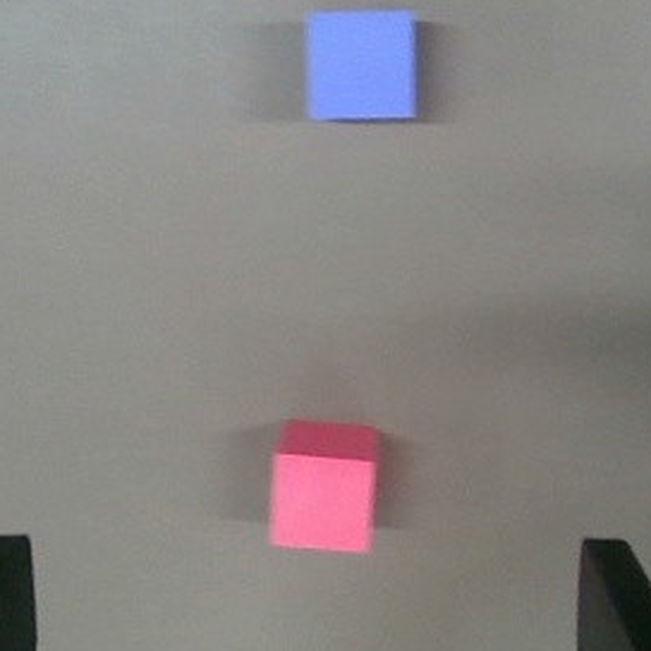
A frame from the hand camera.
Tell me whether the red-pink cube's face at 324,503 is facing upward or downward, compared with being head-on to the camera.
down

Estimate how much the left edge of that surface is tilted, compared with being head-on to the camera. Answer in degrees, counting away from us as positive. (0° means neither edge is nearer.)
4

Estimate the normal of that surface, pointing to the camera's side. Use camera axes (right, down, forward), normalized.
(-0.06, 0.26, -0.96)

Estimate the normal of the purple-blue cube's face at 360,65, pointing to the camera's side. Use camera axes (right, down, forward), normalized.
(-0.03, 0.26, -0.97)

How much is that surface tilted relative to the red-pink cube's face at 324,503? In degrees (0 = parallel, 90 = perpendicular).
2°

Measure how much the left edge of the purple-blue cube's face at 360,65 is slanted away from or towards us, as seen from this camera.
0°

